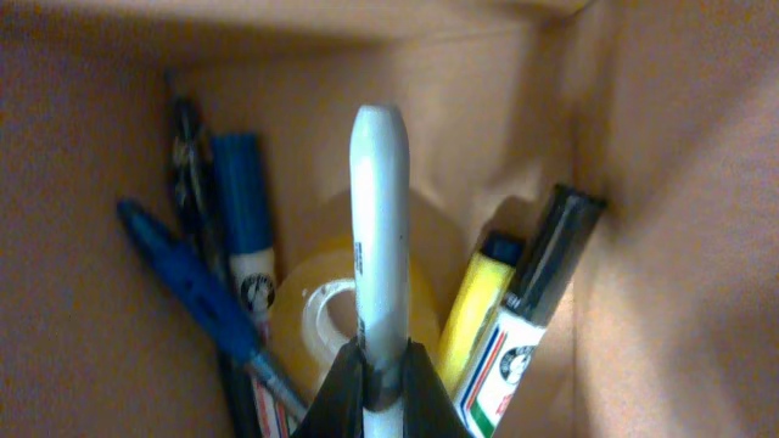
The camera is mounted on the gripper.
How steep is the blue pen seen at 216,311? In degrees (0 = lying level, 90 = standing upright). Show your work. Ends: lower 305,416; upper 122,200
Axis, upper to lower (right, down, forward): x=0.46, y=0.81, z=0.36
Up: x=-0.05, y=0.22, z=-0.97
Result: 11 degrees.
